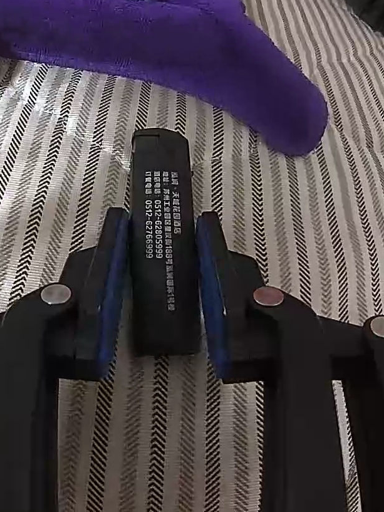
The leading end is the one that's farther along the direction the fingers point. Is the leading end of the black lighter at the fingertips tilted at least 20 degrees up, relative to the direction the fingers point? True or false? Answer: True
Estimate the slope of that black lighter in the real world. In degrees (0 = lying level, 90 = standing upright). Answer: 3 degrees
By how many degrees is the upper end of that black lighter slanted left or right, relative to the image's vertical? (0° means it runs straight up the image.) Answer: Left by 2 degrees
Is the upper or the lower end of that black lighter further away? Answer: Upper
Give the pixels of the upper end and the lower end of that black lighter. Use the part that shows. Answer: 161,129 and 167,355
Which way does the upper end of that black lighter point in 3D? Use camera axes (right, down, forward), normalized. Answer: (-0.06, -0.95, 0.30)
